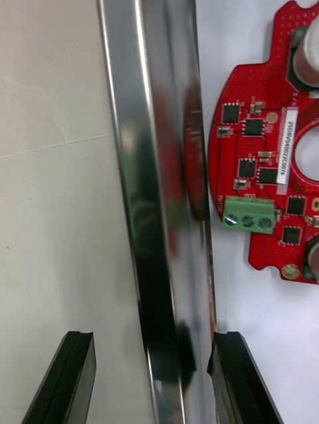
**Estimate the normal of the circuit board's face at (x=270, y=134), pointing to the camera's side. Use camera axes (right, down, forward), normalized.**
(-0.26, 0.24, -0.94)

